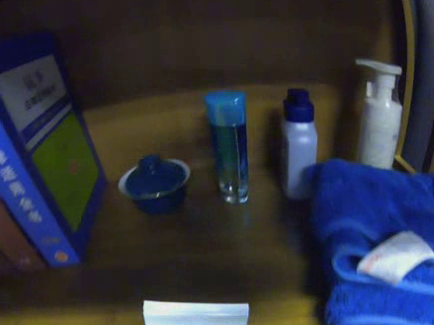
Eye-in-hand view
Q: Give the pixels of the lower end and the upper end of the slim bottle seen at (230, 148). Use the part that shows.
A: (233, 204) and (225, 91)
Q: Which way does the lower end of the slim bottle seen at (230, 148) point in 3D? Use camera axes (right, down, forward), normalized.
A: [0.07, 0.85, 0.52]
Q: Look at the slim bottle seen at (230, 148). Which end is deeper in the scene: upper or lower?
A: the lower end
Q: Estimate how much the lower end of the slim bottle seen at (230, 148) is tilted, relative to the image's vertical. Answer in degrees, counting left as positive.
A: -4
